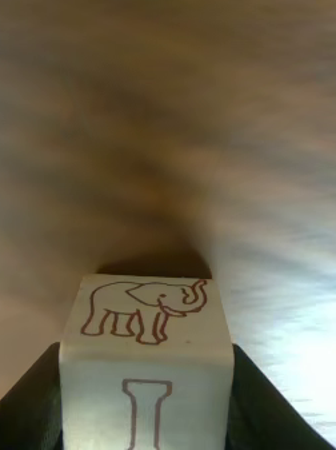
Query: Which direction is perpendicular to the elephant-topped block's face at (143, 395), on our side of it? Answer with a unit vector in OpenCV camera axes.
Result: [0.05, 0.32, -0.95]
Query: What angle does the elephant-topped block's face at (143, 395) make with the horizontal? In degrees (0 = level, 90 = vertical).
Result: 7 degrees
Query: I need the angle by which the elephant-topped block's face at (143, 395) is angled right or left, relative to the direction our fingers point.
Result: 0 degrees
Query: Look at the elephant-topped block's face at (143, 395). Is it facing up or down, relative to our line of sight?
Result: Down
